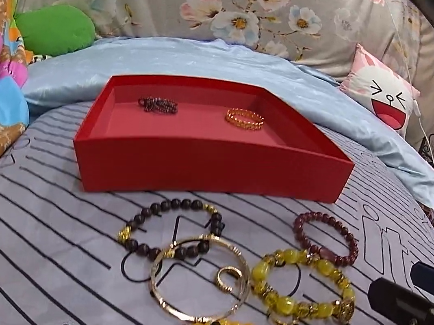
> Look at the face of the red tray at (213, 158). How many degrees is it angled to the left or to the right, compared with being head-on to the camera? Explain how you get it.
Normal (right, down, forward): [0.20, 0.55, -0.81]
Result: 13° right
